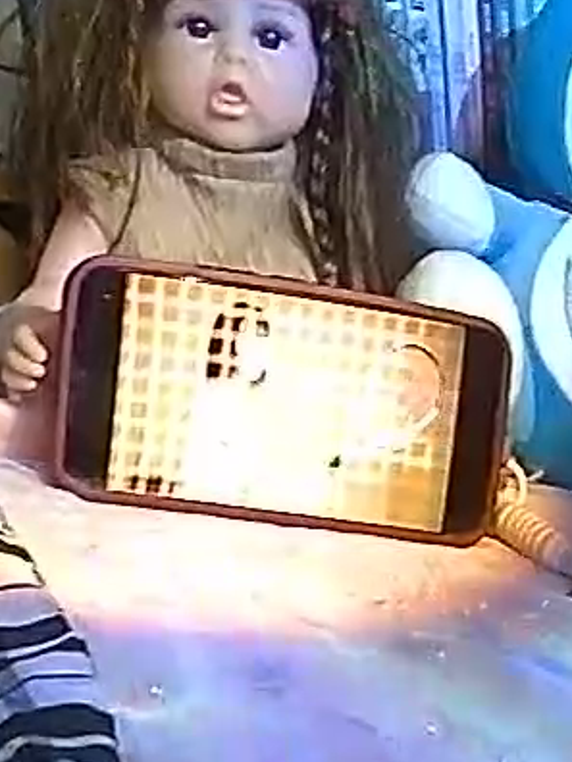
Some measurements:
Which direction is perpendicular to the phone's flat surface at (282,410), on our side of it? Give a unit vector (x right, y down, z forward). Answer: [0.33, 0.06, -0.94]
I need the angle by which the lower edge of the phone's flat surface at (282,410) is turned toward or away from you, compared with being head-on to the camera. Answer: 5° away from me.
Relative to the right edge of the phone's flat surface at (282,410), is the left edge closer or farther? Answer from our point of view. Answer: Closer.
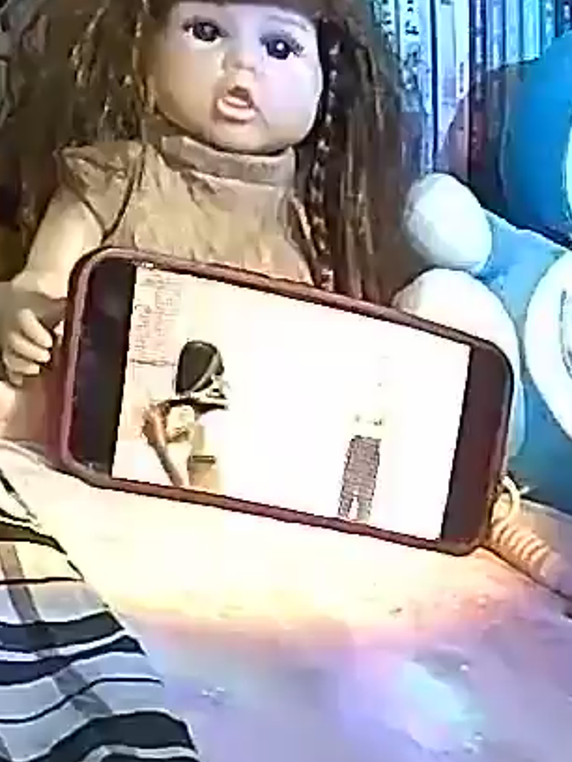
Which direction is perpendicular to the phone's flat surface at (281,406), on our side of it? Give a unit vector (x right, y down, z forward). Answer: [0.39, 0.09, -0.92]
